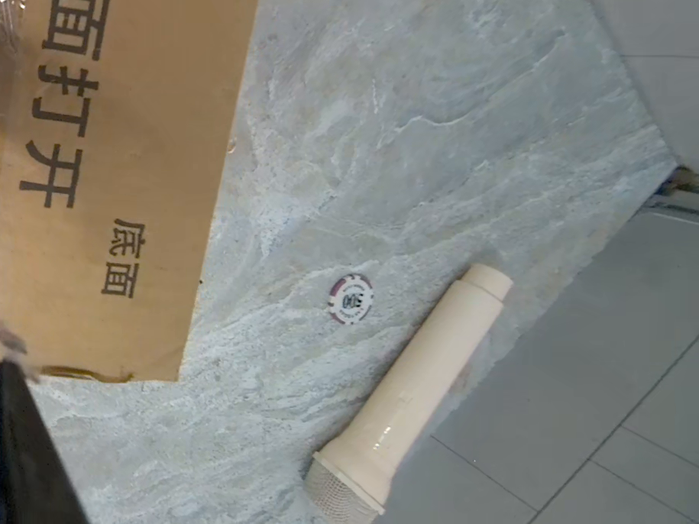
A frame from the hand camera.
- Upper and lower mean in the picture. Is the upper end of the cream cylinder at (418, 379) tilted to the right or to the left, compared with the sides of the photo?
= to the right
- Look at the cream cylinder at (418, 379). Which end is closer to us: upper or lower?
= the lower end
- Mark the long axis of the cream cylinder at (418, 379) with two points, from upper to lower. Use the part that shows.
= (494, 269) and (345, 485)
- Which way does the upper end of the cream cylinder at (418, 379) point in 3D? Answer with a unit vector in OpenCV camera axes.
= x=0.52, y=-0.81, z=0.28
